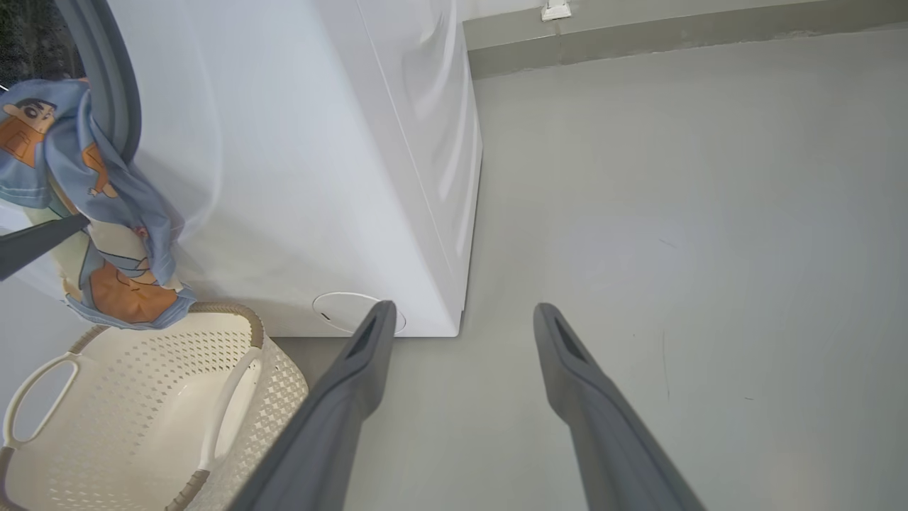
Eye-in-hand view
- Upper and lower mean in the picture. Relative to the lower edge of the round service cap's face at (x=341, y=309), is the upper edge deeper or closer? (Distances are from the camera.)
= closer
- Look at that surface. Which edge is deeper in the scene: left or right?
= left
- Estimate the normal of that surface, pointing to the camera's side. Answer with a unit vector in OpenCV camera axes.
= [-0.09, 0.79, -0.61]
